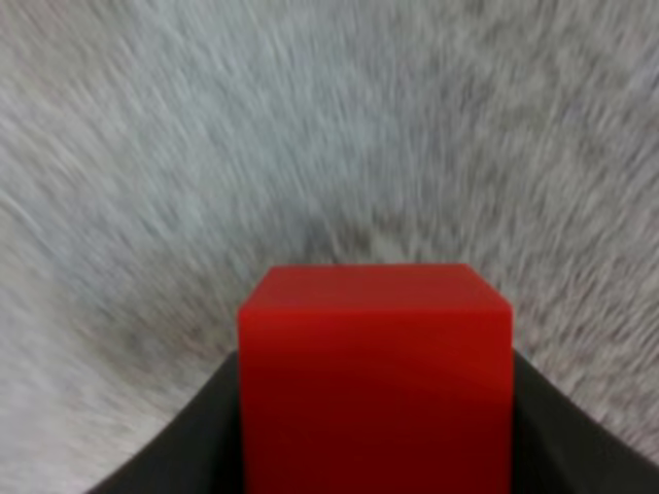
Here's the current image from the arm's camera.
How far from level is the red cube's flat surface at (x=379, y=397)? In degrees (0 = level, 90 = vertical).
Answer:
6°.
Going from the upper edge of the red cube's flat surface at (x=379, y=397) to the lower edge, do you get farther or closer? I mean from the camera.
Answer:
Farther.
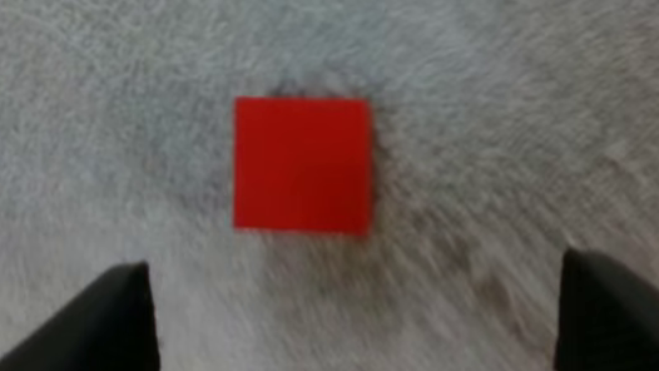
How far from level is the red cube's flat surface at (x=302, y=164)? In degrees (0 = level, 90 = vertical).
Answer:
3°.
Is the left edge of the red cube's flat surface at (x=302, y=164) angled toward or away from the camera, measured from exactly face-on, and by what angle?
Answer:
7° away.
